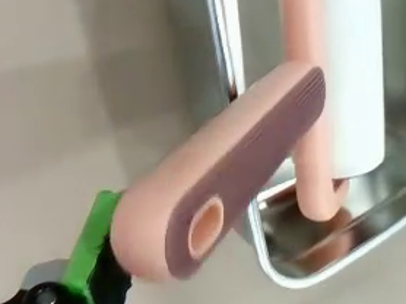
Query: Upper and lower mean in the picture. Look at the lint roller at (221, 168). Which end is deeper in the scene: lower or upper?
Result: Upper
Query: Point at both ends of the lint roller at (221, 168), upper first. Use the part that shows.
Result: (316, 65) and (124, 269)
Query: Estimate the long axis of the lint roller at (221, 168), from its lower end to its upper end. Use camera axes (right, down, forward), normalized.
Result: (0.49, -0.47, 0.74)
